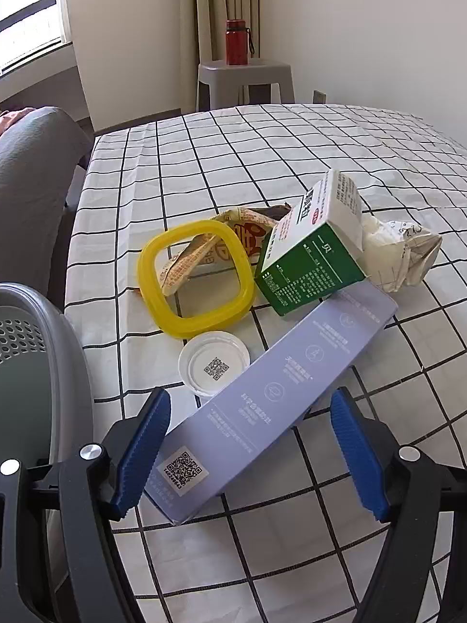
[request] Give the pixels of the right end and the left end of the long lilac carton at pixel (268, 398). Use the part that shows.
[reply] (378, 286) and (150, 499)
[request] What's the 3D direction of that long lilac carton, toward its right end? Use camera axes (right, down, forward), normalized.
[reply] (0.74, -0.56, 0.37)
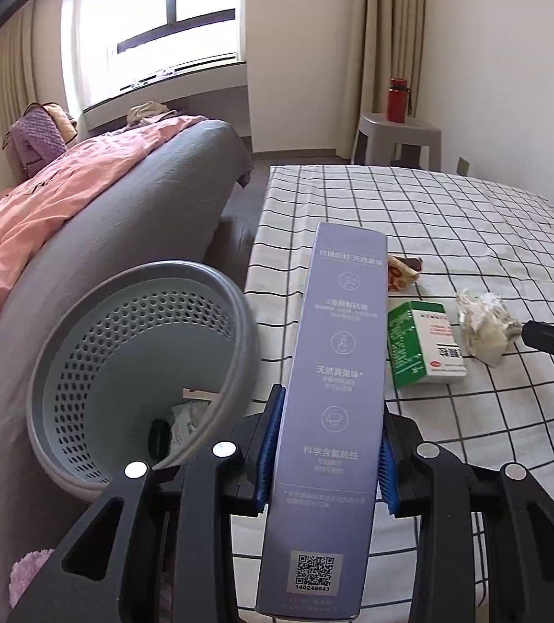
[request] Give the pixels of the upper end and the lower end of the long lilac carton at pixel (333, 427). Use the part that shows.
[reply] (358, 226) and (300, 621)
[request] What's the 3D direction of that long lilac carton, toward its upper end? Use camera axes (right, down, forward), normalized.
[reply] (0.22, -0.84, 0.49)
